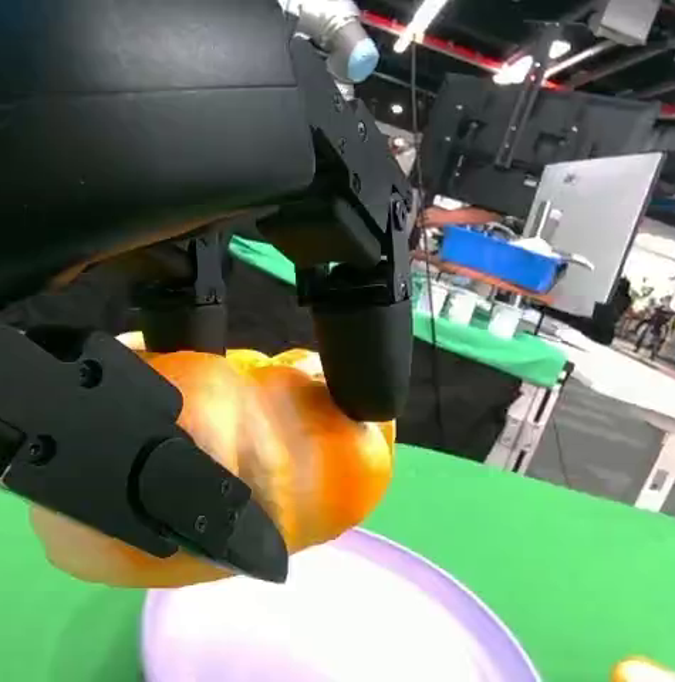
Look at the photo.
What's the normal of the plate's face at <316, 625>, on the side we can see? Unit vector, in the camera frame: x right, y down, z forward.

[0.30, -0.92, -0.26]

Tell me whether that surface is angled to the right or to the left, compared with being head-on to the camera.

Right.

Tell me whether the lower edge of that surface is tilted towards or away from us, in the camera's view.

Towards.

